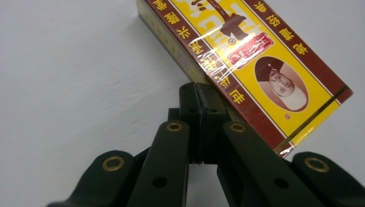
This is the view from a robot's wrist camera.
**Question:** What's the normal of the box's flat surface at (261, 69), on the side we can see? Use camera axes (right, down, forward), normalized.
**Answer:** (0.08, -0.25, -0.97)

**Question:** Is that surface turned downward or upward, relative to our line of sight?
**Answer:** up

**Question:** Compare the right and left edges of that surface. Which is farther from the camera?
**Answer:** right

